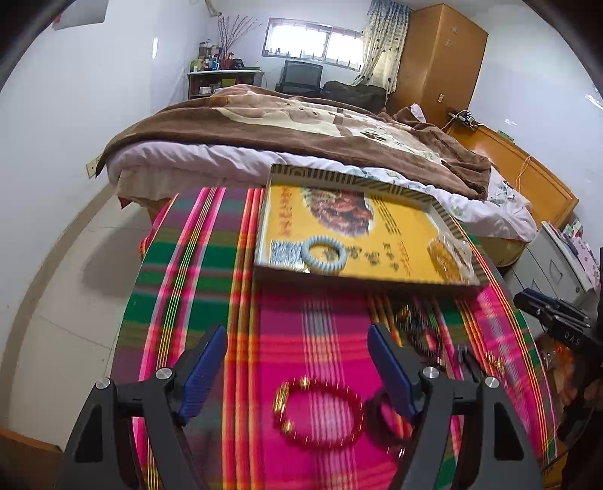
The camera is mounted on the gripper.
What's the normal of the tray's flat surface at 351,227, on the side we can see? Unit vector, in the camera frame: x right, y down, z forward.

[0.16, -0.72, -0.68]

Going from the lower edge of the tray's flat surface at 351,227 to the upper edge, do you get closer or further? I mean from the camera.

further

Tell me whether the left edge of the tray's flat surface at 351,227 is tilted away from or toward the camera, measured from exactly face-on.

toward the camera

